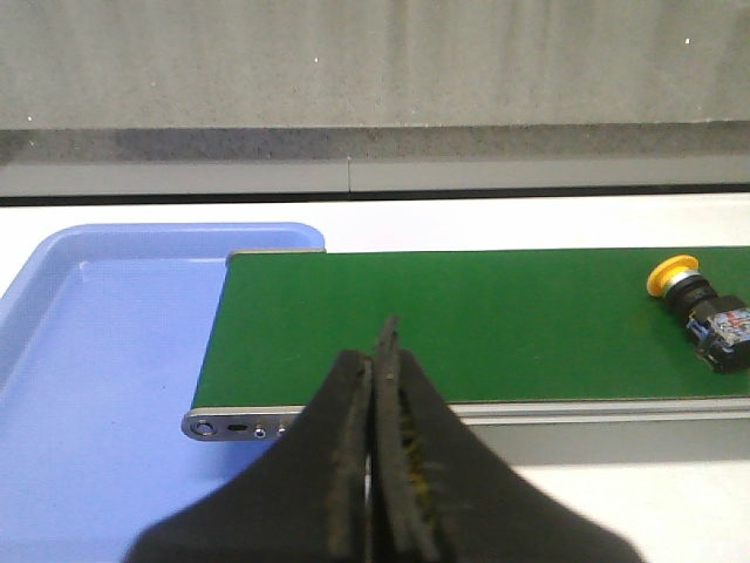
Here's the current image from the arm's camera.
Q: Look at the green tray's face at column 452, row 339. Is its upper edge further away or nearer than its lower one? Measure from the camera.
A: Further away
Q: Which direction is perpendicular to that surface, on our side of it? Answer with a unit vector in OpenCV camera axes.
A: (0.01, -0.75, -0.66)
